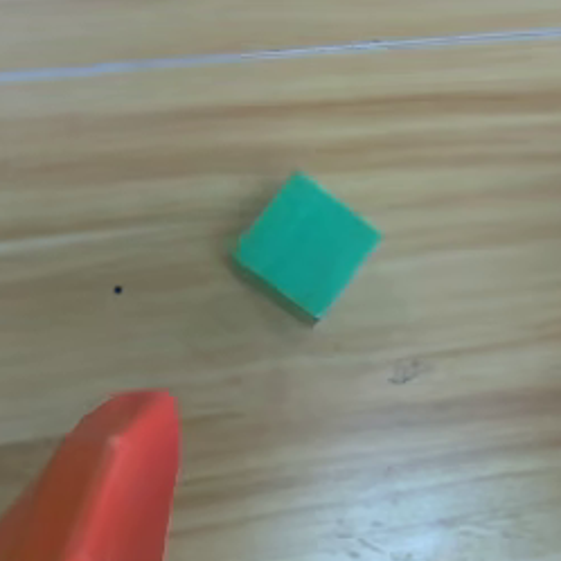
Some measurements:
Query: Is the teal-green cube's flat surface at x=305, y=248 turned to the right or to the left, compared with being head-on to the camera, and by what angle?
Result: to the right by 4 degrees
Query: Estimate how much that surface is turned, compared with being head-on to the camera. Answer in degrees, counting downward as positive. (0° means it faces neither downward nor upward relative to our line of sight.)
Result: -10
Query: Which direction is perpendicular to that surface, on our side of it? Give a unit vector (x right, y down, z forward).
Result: [0.04, -0.14, -0.99]
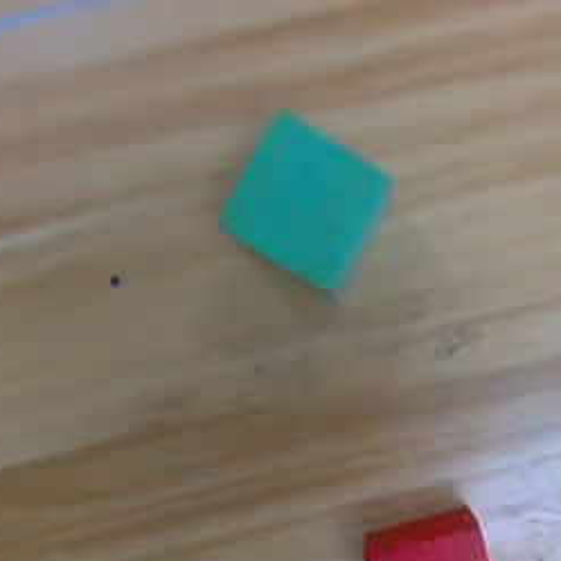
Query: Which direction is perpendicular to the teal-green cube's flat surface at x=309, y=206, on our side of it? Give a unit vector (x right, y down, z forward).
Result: [-0.11, -0.10, -0.99]
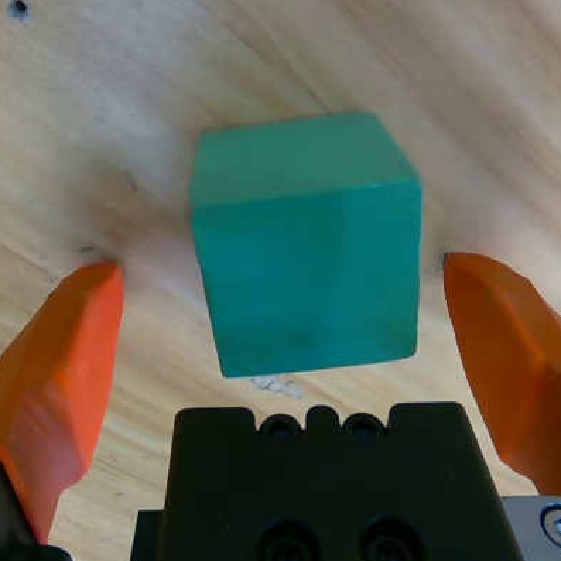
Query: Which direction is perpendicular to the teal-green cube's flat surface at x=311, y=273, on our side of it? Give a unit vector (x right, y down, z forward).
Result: [0.08, 0.54, -0.84]
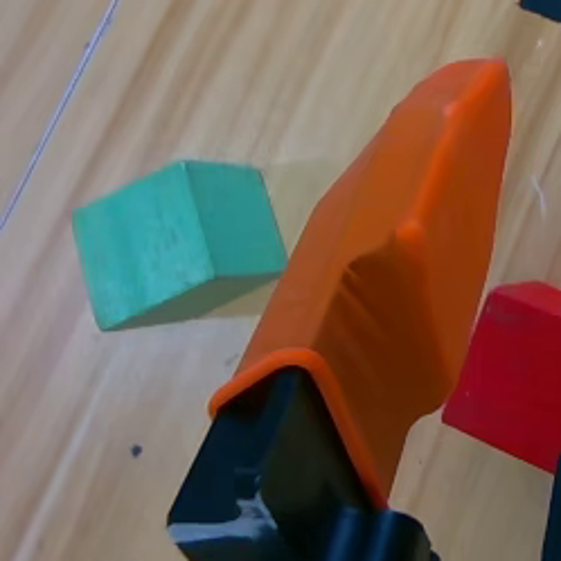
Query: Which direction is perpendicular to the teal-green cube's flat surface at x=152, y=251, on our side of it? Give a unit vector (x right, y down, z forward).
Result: [-0.52, 0.01, -0.85]
